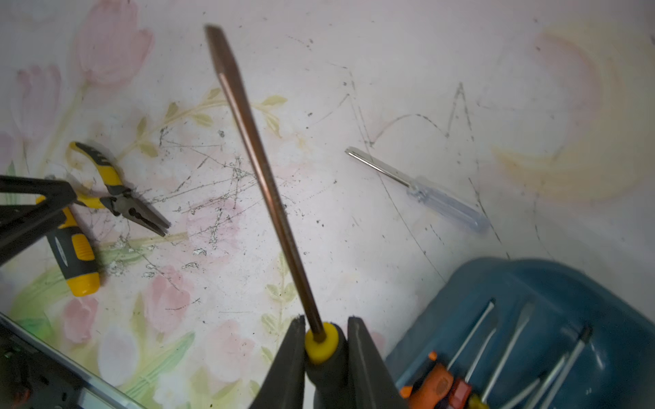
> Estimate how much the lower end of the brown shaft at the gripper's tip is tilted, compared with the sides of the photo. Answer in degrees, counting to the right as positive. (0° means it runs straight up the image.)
19
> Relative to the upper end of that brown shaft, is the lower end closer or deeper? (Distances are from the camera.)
deeper
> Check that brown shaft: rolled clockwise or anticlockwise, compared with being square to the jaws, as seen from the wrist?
anticlockwise
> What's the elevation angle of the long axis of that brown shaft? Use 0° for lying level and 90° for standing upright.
24°
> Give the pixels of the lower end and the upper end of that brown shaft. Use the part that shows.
column 321, row 341 and column 212, row 24
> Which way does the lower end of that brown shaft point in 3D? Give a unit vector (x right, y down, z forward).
x=0.25, y=0.90, z=0.37
